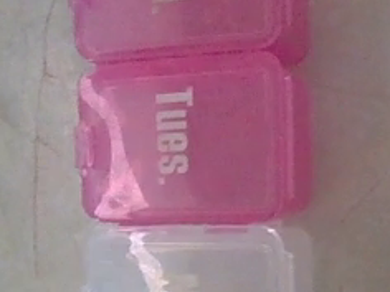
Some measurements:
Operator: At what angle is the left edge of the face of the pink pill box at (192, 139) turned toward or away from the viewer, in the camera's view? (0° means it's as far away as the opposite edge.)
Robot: 24 degrees away
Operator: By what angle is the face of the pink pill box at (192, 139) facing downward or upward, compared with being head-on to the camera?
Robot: 3 degrees up
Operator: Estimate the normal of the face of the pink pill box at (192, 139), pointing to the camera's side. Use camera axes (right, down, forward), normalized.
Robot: (-0.41, -0.03, -0.91)
